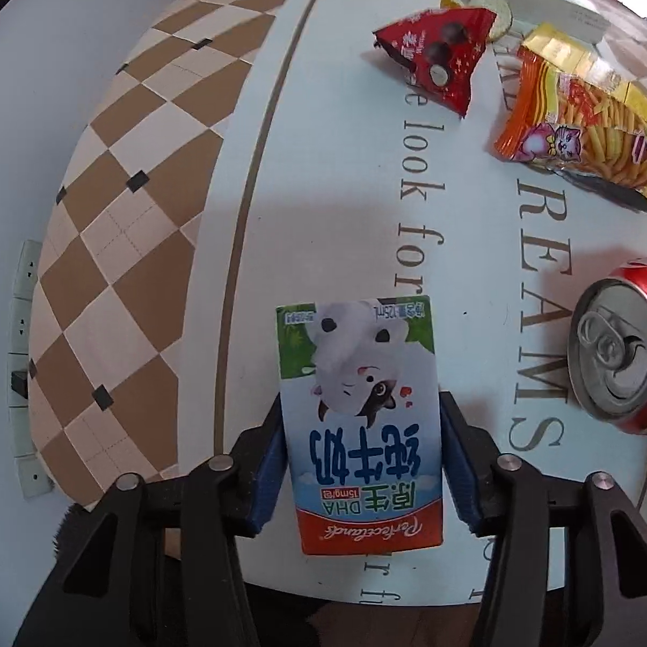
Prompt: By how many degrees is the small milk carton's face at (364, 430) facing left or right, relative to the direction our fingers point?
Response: right by 1 degree

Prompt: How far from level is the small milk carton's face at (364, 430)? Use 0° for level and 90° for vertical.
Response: 4 degrees

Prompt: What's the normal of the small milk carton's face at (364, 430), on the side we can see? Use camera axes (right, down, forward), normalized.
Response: (-0.09, -0.12, -0.99)

